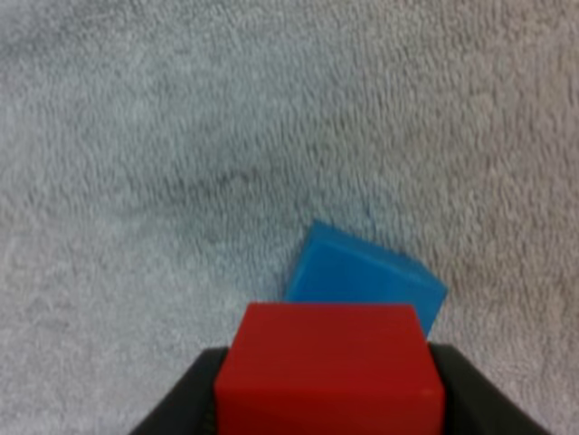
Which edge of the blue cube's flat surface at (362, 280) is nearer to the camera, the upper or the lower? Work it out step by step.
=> Normal (right, down, forward): [-0.07, 0.15, -0.99]
Result: The upper edge.
